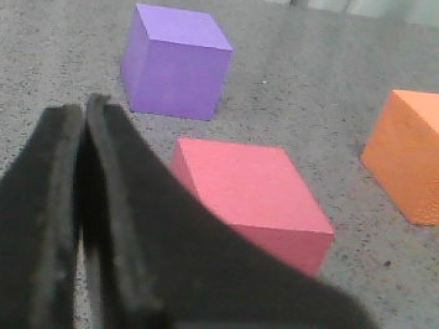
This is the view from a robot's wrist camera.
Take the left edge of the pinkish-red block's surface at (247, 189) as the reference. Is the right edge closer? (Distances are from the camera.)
No
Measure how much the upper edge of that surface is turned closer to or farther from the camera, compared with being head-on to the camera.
Farther from the camera by 52 degrees
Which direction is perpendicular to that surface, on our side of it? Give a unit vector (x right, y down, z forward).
[0.28, -0.77, -0.57]
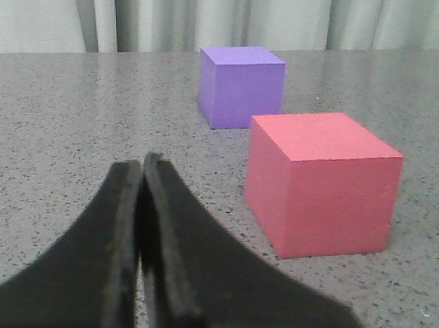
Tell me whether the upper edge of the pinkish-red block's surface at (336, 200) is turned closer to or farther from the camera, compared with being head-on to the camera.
Closer to the camera
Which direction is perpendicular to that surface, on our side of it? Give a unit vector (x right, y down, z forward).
[0.23, 0.47, -0.85]
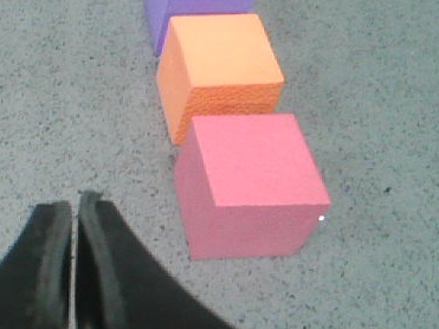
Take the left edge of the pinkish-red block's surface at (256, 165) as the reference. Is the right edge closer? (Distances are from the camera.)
No
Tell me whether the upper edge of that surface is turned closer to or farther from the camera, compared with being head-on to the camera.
Farther from the camera
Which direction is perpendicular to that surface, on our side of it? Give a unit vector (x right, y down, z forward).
[0.23, -0.58, -0.78]
